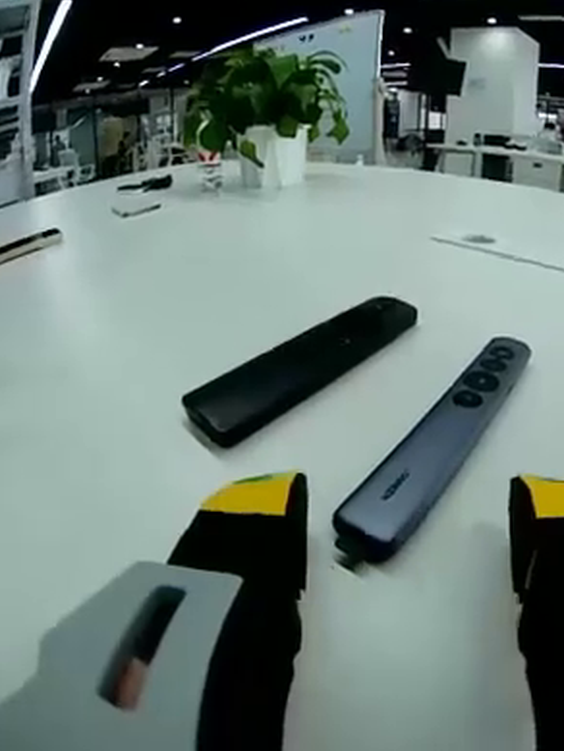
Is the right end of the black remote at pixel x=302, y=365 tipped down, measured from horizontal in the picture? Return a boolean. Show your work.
Ends: right x=410, y=301; left x=195, y=428
Result: false
